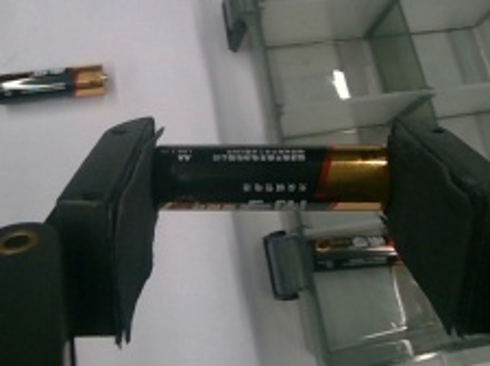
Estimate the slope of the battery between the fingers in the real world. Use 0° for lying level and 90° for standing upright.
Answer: 4°.
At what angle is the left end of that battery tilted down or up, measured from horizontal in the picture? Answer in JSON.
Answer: {"direction": "up", "degrees": 1}
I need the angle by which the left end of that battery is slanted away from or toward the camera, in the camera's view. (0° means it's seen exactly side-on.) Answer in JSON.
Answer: {"direction": "toward", "degrees": 6}
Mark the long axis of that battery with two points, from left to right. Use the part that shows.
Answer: (154,177) and (388,180)
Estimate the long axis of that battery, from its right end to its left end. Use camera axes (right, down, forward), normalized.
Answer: x=-1.00, y=-0.01, z=-0.04
